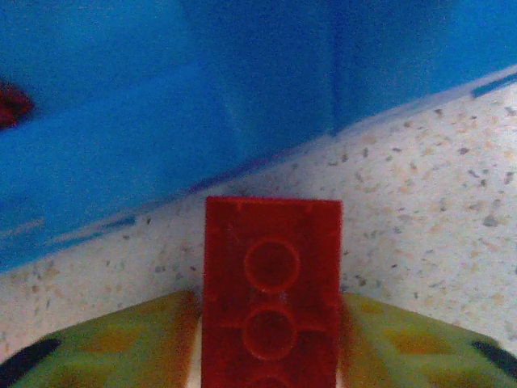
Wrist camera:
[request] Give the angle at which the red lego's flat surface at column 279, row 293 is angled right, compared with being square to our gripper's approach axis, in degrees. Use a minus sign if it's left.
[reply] 0
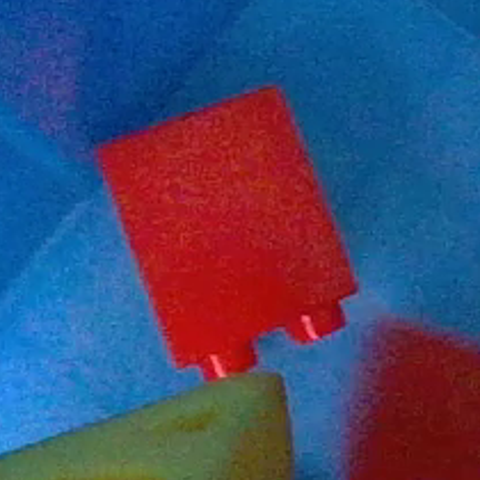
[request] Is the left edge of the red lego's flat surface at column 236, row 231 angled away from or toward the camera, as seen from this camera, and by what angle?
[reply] Toward the camera by 1 degree
